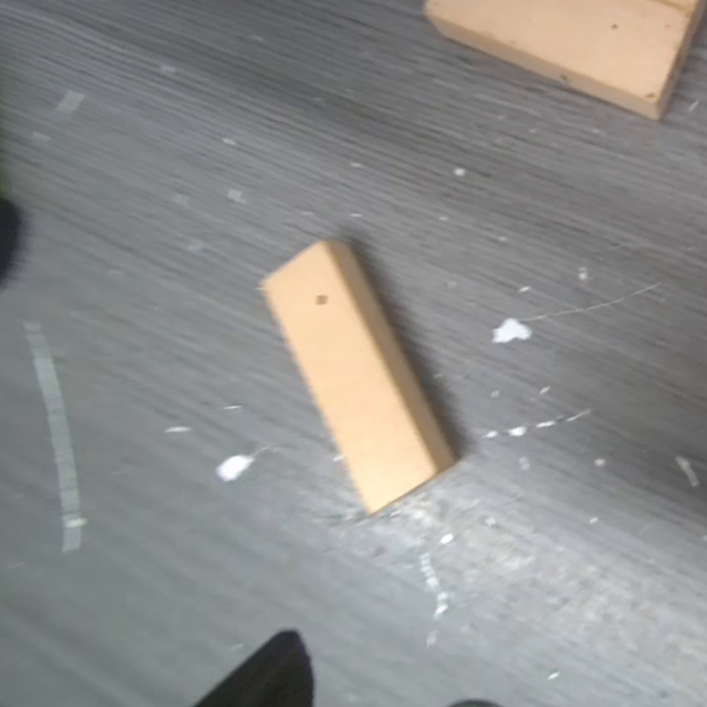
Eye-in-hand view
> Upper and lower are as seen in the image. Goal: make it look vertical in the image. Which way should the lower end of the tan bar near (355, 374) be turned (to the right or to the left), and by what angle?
turn it 24 degrees to the left
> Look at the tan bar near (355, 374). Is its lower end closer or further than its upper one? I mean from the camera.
closer
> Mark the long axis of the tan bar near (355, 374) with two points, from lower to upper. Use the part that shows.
(409, 493) and (299, 249)
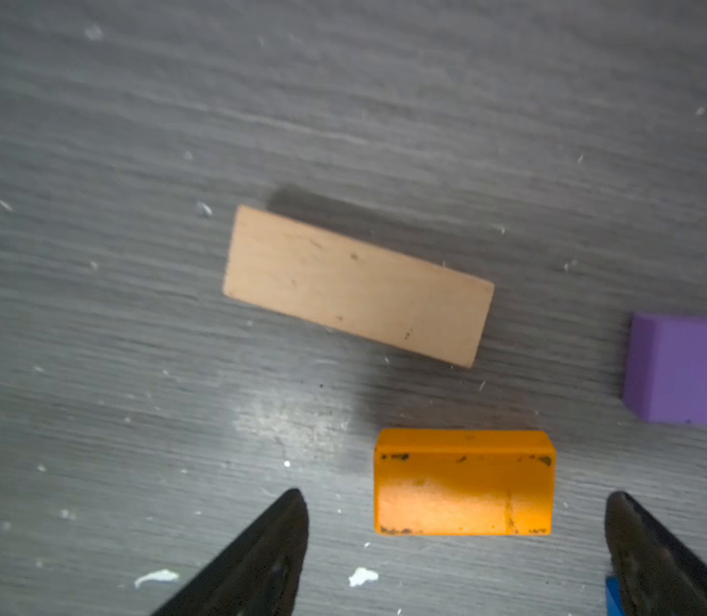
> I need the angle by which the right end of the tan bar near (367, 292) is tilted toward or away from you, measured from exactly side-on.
12 degrees toward me
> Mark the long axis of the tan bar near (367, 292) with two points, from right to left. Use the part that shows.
(482, 331) and (227, 245)
